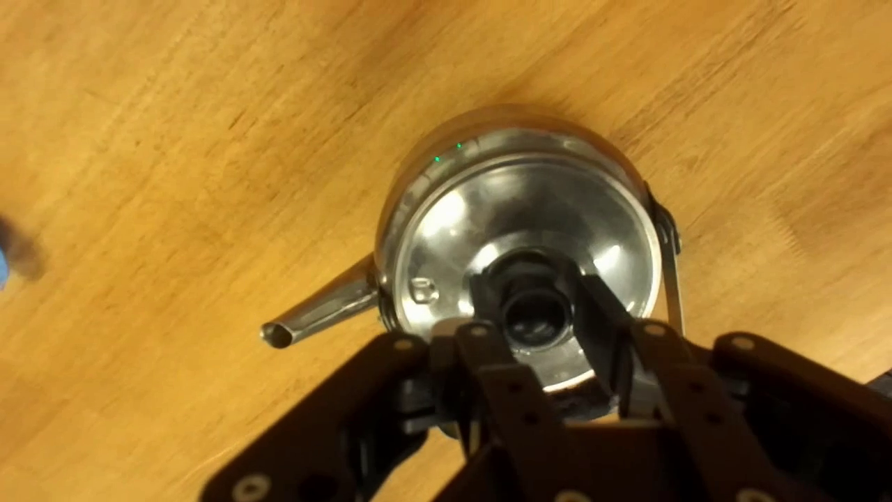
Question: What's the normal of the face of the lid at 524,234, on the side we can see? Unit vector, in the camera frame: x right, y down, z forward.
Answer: [0.00, 0.35, -0.94]

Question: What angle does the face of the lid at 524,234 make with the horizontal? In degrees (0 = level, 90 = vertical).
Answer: 3 degrees

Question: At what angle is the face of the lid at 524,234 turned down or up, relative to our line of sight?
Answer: 19 degrees down

